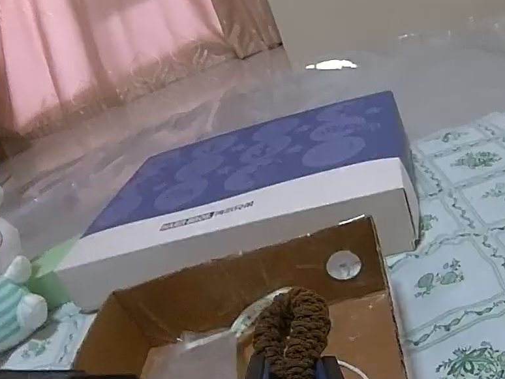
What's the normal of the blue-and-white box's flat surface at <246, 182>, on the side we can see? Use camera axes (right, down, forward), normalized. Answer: (-0.36, -0.85, -0.38)
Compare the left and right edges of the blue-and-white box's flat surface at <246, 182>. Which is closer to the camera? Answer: Right.
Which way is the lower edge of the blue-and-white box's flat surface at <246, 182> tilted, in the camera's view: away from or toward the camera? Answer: Toward.
